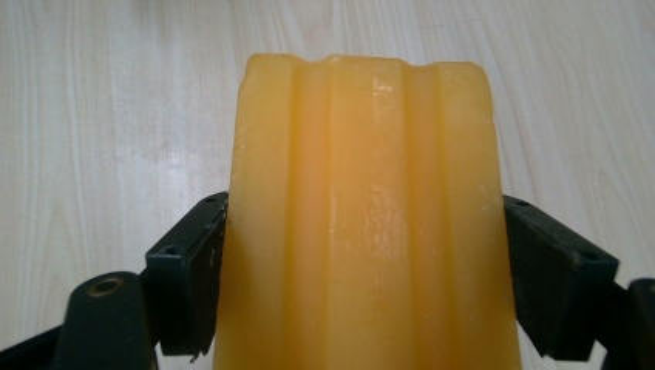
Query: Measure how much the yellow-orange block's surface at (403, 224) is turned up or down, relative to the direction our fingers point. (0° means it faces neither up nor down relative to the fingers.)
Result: Up by 30 deg
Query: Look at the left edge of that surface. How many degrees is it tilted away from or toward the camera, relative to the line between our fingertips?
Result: Toward the camera by 1 deg
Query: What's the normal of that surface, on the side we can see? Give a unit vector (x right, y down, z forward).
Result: x=0.02, y=-0.21, z=-0.98
